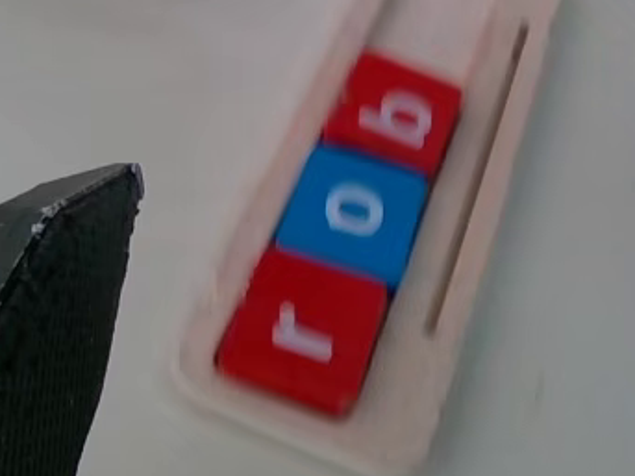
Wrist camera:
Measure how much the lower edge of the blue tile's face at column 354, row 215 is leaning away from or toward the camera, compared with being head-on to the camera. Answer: 28° toward.
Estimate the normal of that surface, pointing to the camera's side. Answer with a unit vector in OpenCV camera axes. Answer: x=0.08, y=-0.44, z=-0.89
